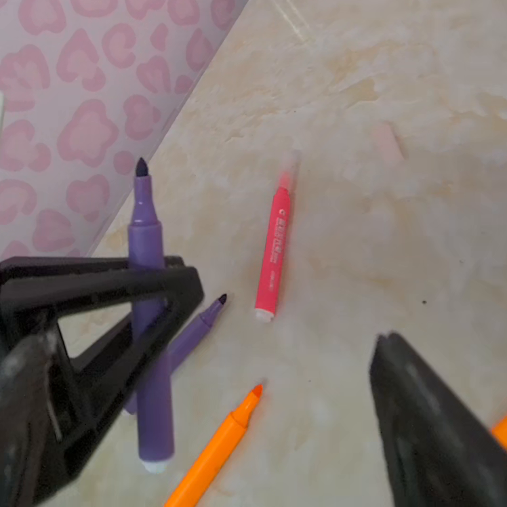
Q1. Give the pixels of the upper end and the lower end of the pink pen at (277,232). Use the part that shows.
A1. (290,149) and (263,321)

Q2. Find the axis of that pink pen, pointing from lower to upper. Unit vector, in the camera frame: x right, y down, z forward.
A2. (0.20, -0.88, 0.42)

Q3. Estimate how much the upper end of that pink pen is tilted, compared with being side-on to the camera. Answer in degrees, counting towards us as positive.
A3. -29

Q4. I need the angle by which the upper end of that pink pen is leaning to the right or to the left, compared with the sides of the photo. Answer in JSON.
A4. {"direction": "right", "degrees": 9}

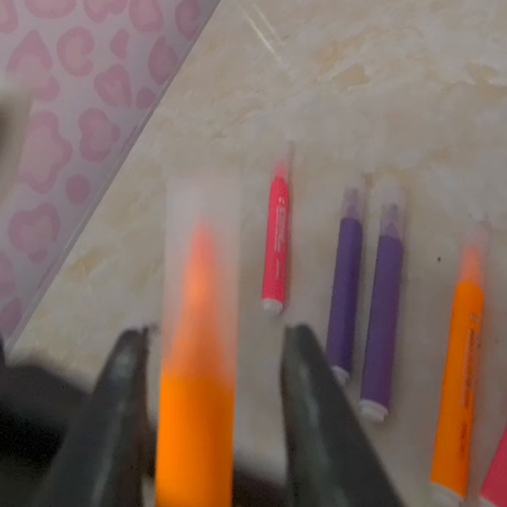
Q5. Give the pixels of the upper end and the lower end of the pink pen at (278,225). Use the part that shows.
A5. (283,142) and (273,314)

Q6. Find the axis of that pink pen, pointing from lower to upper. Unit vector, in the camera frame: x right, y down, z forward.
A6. (0.10, -0.81, 0.57)

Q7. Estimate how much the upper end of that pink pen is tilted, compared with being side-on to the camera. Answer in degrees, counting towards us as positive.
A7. -38

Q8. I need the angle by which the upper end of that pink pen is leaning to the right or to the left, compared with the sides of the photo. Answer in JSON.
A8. {"direction": "right", "degrees": 3}

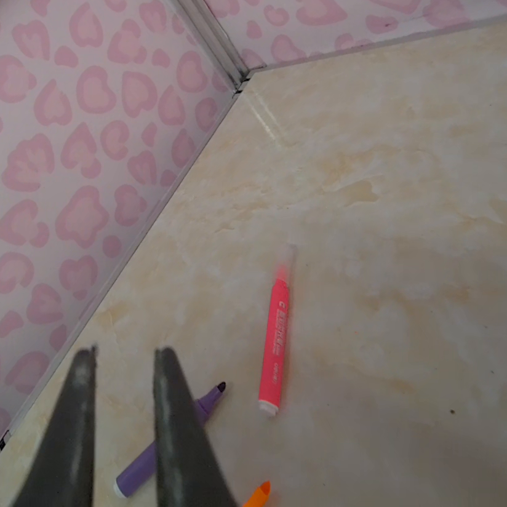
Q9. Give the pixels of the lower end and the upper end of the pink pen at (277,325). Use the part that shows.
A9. (267,415) and (286,243)

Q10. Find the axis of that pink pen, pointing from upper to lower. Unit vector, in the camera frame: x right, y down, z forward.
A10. (-0.17, 0.76, -0.63)

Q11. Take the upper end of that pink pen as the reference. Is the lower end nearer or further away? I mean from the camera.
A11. Nearer.

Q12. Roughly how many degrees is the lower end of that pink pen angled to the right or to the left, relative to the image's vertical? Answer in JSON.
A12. {"direction": "left", "degrees": 6}

